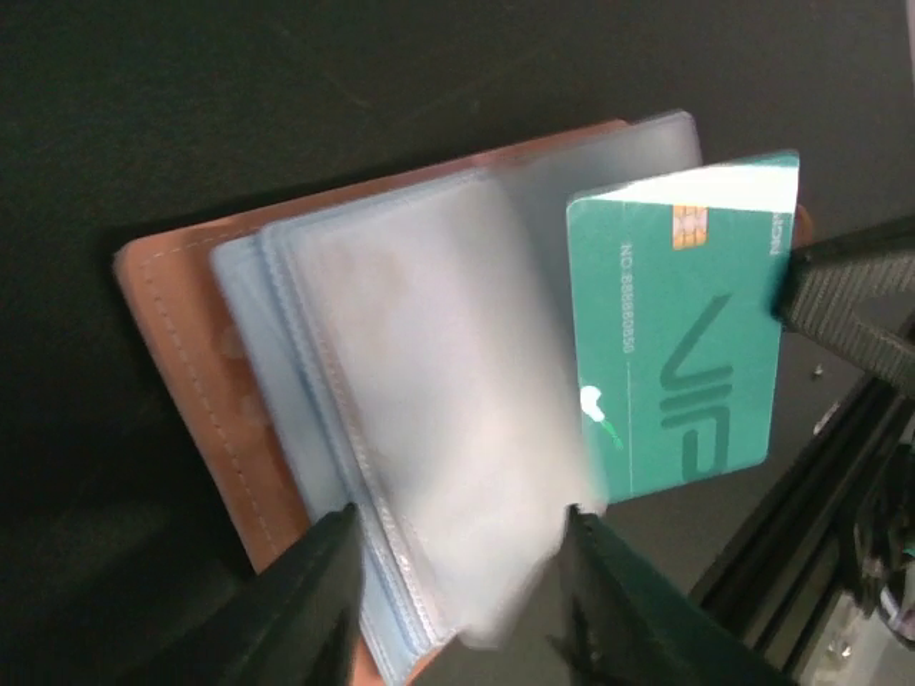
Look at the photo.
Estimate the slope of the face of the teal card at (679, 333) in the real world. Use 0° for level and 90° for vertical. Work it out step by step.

Normal (right, down, forward): x=0.12, y=0.41, z=-0.90
Up: x=0.65, y=-0.03, z=-0.76
Result: 41 deg

